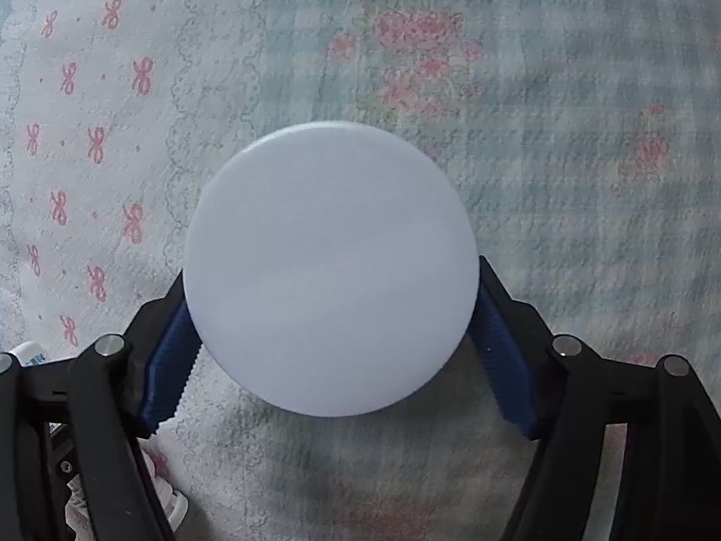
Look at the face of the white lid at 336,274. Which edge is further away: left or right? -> Left.
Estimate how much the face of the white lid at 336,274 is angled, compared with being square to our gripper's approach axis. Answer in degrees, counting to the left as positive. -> 10
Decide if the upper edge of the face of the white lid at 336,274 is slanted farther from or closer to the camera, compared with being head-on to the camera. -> Closer.
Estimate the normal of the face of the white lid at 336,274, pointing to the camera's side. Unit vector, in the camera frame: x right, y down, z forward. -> (-0.10, 0.18, -0.98)
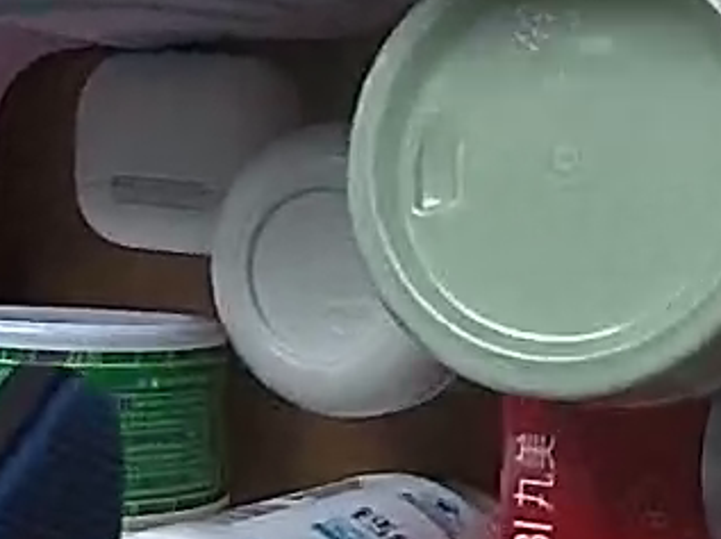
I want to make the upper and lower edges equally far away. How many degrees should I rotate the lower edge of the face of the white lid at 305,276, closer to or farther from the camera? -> Turn it 4° closer to the camera.
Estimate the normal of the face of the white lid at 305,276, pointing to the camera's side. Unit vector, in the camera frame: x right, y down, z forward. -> (-0.49, 0.05, -0.87)
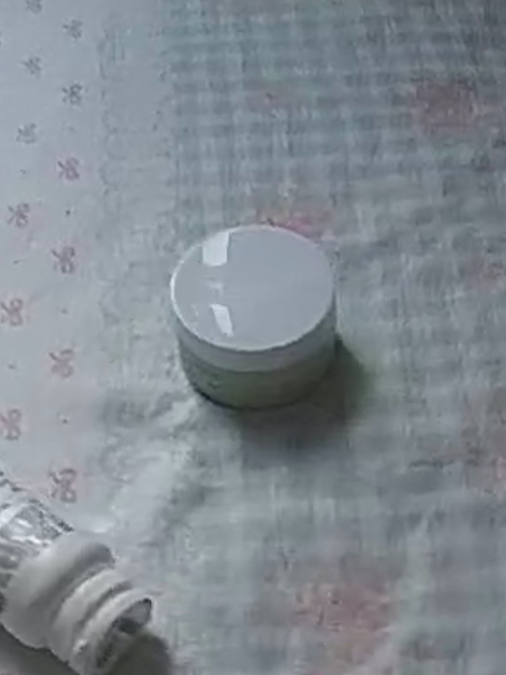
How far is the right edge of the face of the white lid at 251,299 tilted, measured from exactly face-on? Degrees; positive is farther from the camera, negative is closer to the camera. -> -4
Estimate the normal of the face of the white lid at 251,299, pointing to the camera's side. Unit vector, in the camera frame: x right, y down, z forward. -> (-0.05, -0.59, -0.81)
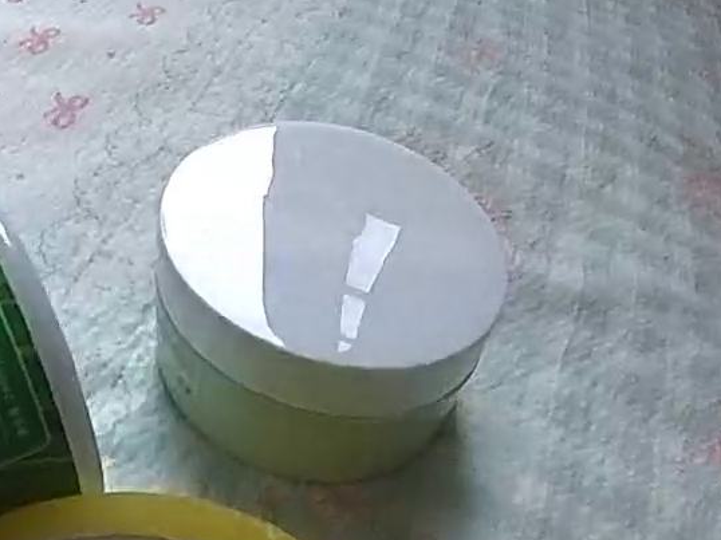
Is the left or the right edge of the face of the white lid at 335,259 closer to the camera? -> Left.
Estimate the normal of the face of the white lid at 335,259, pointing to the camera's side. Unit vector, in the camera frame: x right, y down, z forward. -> (0.20, -0.66, -0.72)
